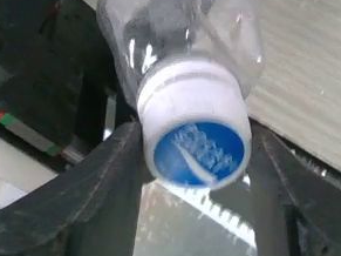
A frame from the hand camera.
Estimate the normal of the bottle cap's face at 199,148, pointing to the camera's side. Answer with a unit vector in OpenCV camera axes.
x=-0.10, y=0.43, z=-0.89
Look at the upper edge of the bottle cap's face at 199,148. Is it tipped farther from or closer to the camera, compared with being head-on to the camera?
Closer
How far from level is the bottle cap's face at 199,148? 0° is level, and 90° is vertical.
28 deg
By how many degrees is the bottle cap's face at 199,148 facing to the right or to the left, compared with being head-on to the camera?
Left by 3 deg
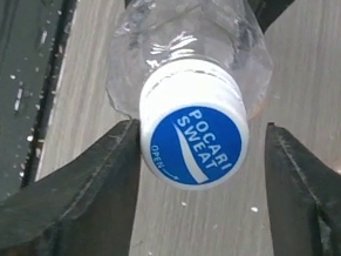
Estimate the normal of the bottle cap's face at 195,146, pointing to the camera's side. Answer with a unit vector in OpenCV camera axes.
x=0.00, y=0.44, z=-0.90
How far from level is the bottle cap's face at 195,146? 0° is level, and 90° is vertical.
31 deg
